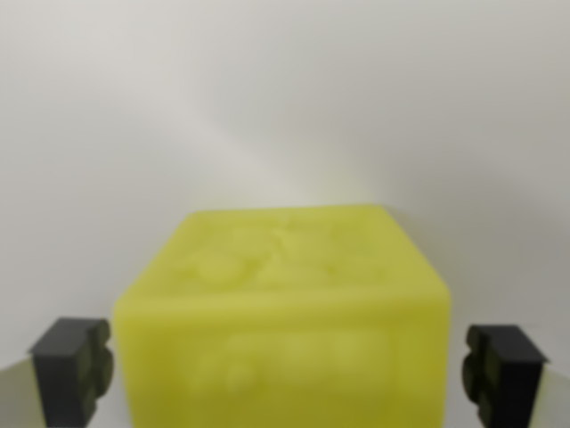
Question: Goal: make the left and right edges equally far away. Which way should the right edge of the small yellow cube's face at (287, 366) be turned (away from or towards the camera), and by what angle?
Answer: 0 degrees.

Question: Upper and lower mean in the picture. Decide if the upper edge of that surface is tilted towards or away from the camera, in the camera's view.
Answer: Towards.

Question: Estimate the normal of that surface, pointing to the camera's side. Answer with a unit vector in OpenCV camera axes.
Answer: x=-0.01, y=0.21, z=-0.98

